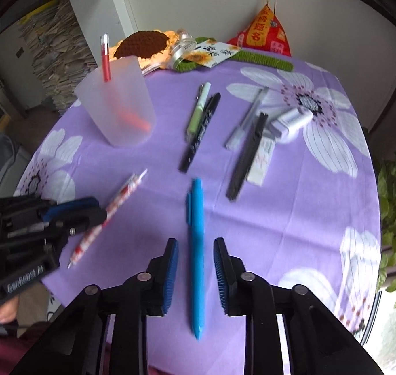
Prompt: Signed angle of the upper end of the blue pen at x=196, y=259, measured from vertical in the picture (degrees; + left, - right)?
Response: 2

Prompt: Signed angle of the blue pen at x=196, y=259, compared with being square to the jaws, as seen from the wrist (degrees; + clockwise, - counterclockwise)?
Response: -3

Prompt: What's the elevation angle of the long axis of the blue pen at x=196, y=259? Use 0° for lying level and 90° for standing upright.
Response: 0 degrees

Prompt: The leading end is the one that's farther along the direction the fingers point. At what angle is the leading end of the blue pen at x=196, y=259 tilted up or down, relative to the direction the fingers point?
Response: up by 51 degrees

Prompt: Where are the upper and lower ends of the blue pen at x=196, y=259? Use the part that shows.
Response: x=194, y=179 and x=199, y=339

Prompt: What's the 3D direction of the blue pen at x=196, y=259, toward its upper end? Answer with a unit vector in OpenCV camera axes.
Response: [-0.04, -0.89, 0.46]

